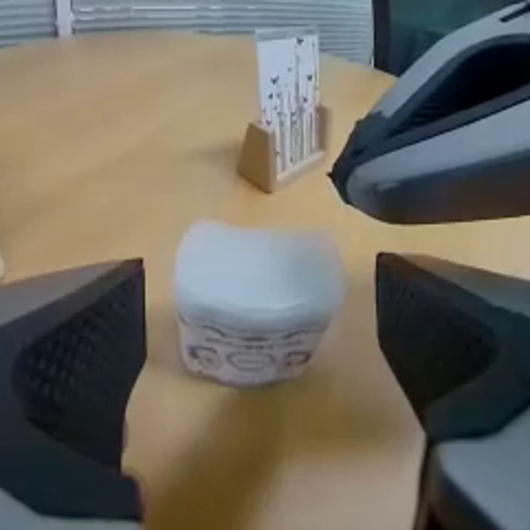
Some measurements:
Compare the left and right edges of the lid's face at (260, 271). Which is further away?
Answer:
The right edge
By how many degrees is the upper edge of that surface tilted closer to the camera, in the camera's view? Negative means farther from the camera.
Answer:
-33
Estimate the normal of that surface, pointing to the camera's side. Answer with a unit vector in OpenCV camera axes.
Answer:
x=0.13, y=-0.56, z=-0.82
